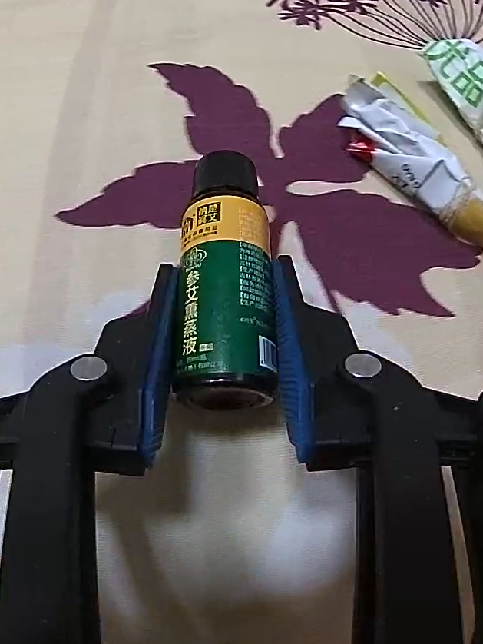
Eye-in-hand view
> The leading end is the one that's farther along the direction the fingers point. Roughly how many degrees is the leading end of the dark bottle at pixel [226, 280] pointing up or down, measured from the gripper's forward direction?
28 deg up
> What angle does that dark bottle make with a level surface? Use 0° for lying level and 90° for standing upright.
7 deg
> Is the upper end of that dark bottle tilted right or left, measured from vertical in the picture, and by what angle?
1 deg left
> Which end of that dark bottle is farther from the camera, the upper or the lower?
the upper end
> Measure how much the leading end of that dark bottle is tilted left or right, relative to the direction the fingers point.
0 deg
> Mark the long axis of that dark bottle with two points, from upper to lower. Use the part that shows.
[223, 150] and [228, 409]
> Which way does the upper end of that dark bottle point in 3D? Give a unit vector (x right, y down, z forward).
x=-0.03, y=-0.89, z=0.46
